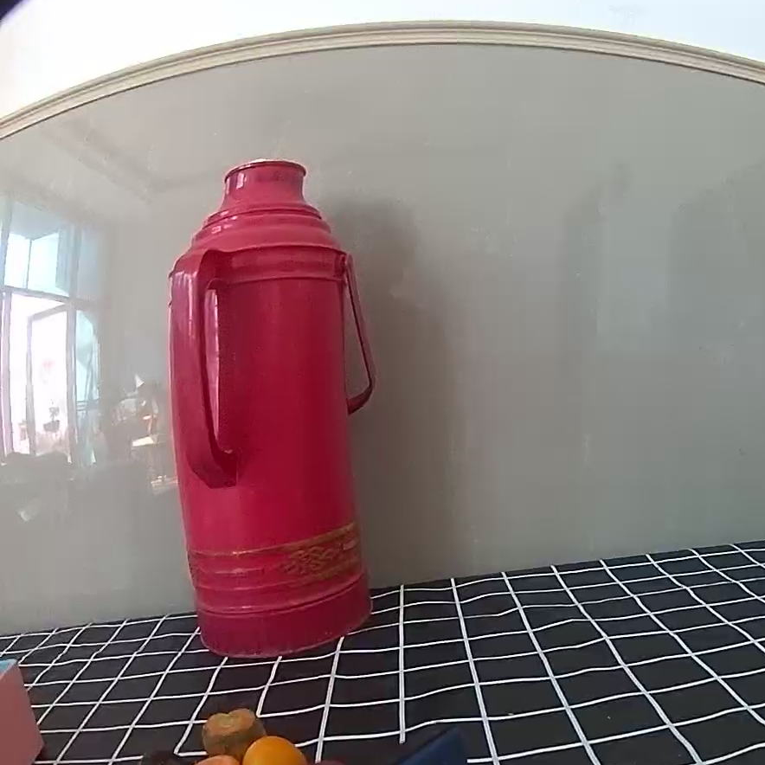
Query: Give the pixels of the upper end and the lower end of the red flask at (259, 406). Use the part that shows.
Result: (271, 161) and (288, 652)
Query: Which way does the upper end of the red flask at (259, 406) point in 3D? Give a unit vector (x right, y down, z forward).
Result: x=-0.04, y=-1.00, z=-0.02
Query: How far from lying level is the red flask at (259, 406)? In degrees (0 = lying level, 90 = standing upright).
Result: 88 deg
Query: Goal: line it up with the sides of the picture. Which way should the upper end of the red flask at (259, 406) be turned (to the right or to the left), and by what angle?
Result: Turn it 2 deg right
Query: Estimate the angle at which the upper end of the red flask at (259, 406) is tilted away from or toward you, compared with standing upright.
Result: 2 deg toward
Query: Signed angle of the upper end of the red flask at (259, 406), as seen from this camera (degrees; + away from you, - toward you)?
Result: -2
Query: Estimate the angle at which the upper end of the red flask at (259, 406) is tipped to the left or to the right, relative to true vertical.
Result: 2 deg right
